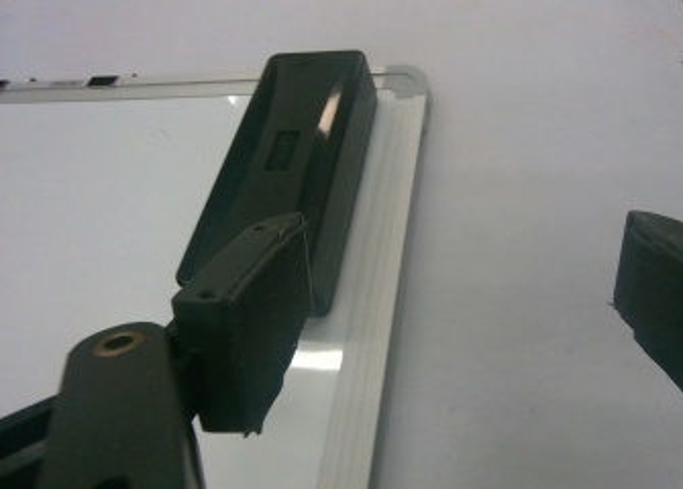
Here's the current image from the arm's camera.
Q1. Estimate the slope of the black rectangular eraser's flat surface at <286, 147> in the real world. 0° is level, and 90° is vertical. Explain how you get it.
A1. Normal (right, down, forward): x=-0.26, y=-0.49, z=-0.83
Up: x=-0.25, y=-0.51, z=-0.82
Result: 1°

